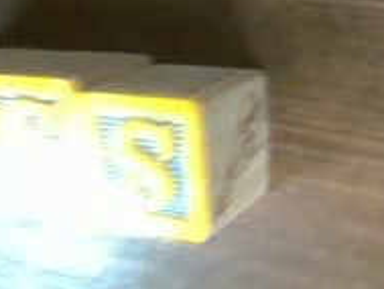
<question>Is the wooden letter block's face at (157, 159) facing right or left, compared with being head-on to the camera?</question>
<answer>left</answer>
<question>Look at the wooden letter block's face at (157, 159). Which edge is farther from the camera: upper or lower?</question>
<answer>the lower edge</answer>
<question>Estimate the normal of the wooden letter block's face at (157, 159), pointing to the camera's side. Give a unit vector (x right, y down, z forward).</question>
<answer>[-0.50, 0.28, -0.82]</answer>
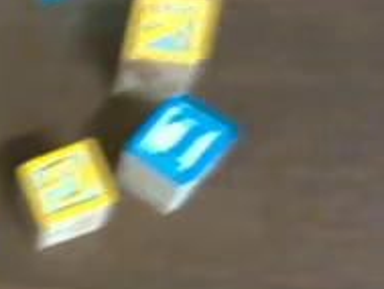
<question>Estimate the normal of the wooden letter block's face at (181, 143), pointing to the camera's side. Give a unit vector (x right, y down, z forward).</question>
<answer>[0.18, -0.44, -0.88]</answer>
